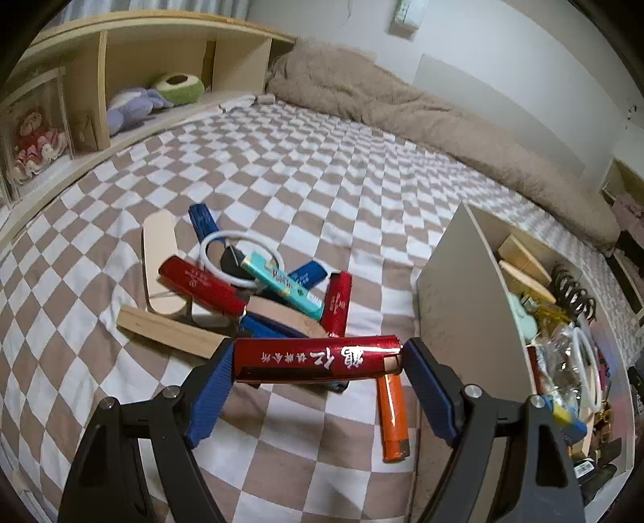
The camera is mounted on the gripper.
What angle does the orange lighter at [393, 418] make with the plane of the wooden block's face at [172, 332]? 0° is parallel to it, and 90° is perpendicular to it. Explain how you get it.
Ends: lower [395, 461]; upper [389, 374]
Axis, upper to lower (right, down, forward): x=-0.03, y=0.65, z=-0.76
Other normal: x=0.16, y=-0.48, z=-0.87
Result: 20°
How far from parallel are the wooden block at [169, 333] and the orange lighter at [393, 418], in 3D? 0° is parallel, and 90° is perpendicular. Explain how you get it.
Ends: right [223, 350]; left [118, 312]
Axis, left to right (right, down, forward): x=0.97, y=0.22, z=0.06
Other ends: upper [389, 374]; lower [395, 461]
Other axis, lower to upper: x=0.03, y=-0.65, z=0.76
Result: 86°
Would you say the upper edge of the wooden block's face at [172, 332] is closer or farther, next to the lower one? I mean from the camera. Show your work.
Normal (right, down, forward): x=0.16, y=-0.48, z=-0.87
Result: farther
